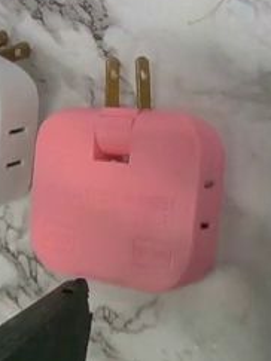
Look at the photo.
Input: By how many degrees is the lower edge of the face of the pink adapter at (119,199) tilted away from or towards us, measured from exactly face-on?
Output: 0 deg.
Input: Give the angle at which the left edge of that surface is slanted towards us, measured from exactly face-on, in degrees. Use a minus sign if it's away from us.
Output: -36
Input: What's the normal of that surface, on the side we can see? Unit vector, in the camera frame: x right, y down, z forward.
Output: (-0.57, -0.03, -0.82)
